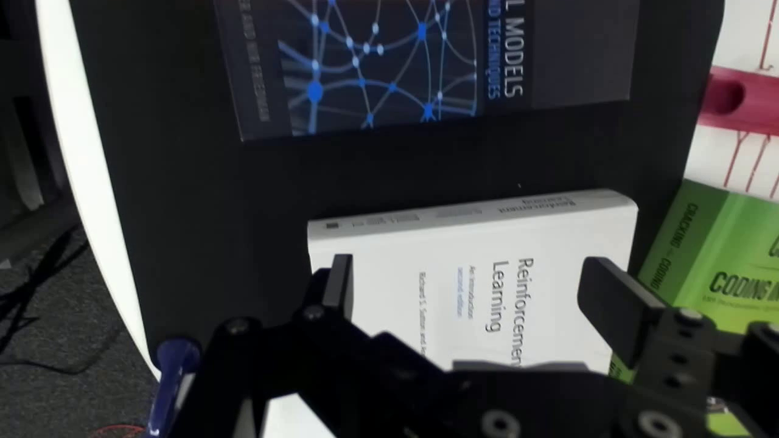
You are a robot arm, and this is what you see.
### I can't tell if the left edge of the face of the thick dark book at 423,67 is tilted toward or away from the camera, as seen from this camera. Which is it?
Toward.

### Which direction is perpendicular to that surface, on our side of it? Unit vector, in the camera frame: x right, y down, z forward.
(0.16, 0.32, -0.94)

